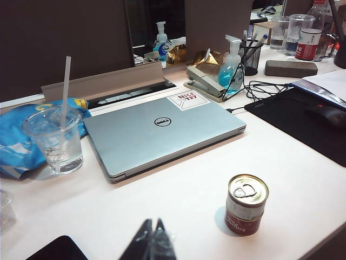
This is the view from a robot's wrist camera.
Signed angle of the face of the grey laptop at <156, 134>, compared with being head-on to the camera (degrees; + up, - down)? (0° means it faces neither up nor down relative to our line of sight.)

54

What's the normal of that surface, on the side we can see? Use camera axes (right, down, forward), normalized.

[-0.03, -0.82, -0.57]

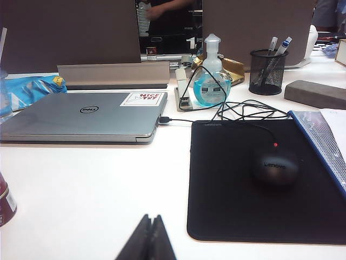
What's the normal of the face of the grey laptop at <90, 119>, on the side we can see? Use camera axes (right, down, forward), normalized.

[-0.06, -0.88, -0.48]

